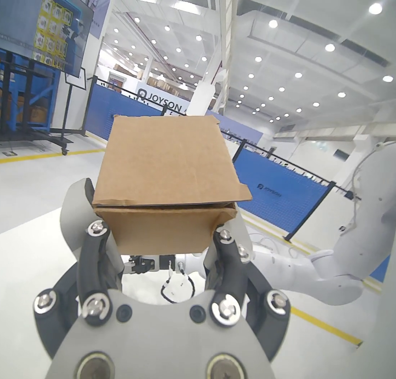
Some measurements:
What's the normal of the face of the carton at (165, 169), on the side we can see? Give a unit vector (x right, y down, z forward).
(0.21, -0.58, -0.79)

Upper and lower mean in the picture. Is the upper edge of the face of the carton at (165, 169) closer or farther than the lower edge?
farther

